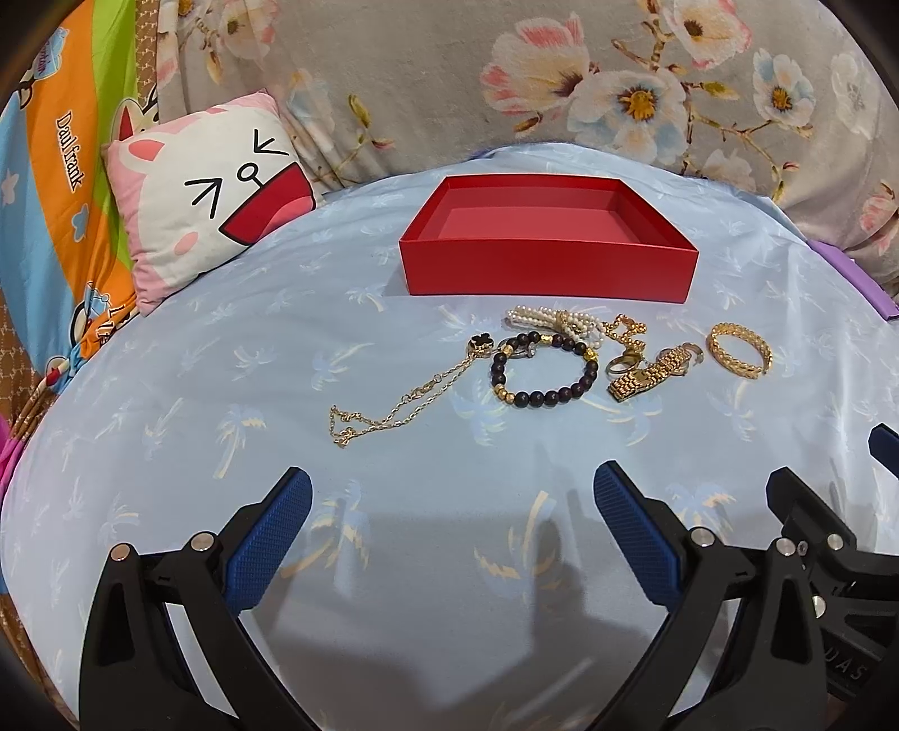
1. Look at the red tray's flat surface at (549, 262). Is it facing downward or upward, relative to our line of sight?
Down
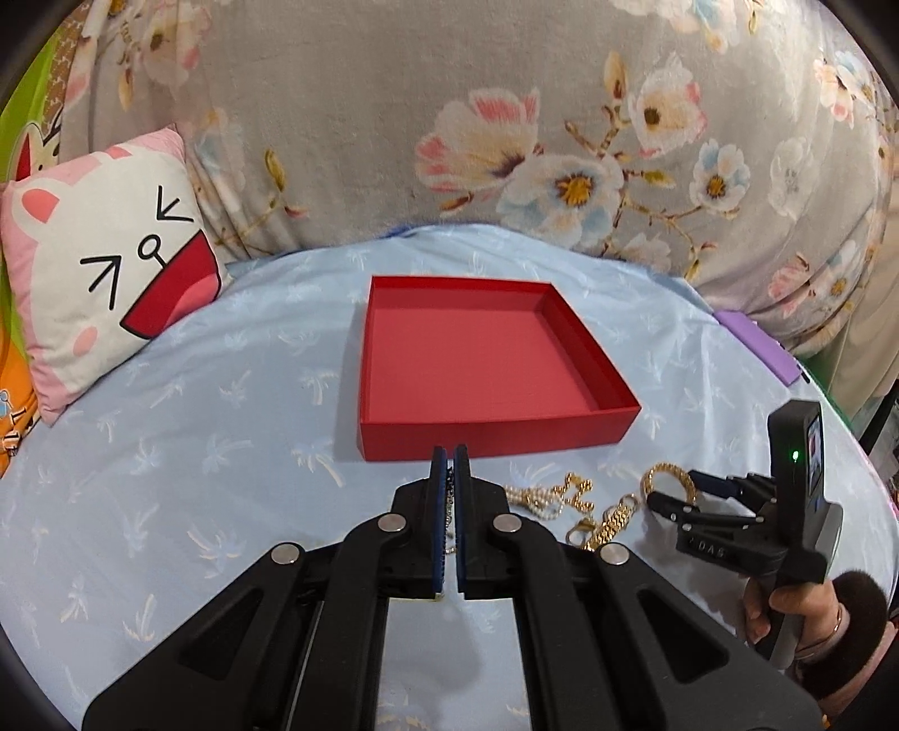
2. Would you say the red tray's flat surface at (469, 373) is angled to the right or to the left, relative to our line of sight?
Right
